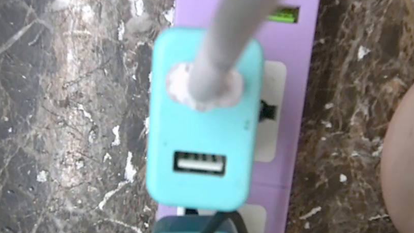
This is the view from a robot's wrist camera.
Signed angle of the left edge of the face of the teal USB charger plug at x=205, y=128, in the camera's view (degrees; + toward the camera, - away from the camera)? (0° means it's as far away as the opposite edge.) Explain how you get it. Normal (right, down, forward): (-0.01, 0.16, -0.99)
Result: -1
